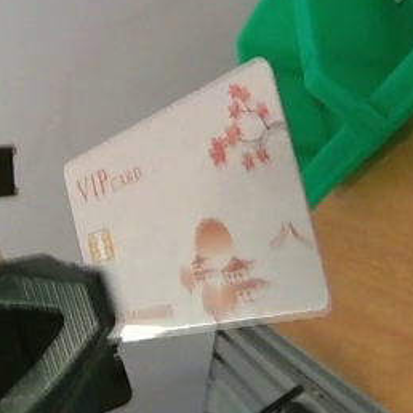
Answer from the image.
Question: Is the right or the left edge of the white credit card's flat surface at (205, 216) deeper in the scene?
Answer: the left edge

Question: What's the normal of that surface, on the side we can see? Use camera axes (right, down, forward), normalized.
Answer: (-0.71, 0.10, -0.69)

